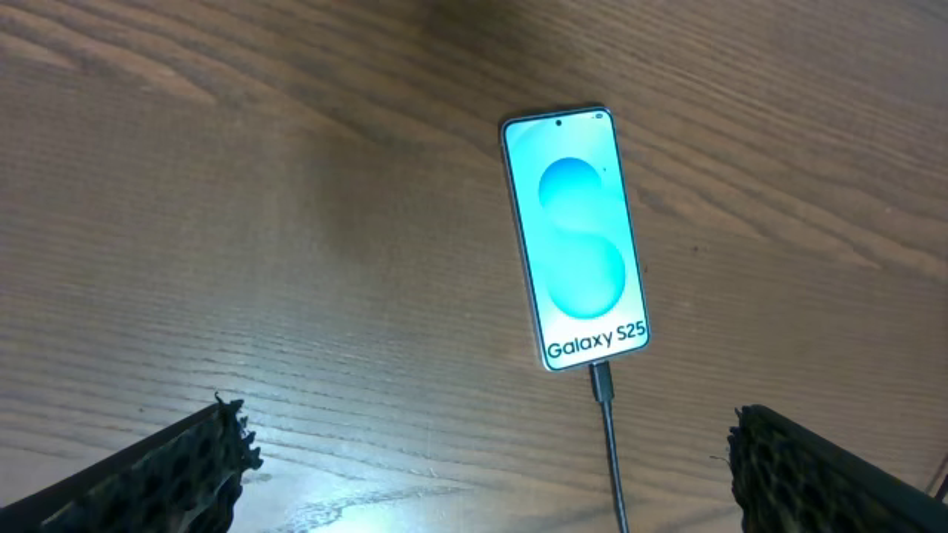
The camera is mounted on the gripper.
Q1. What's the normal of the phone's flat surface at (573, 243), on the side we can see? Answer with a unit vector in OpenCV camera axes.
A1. [0.21, 0.02, -0.98]

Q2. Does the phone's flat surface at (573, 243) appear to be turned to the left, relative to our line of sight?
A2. no

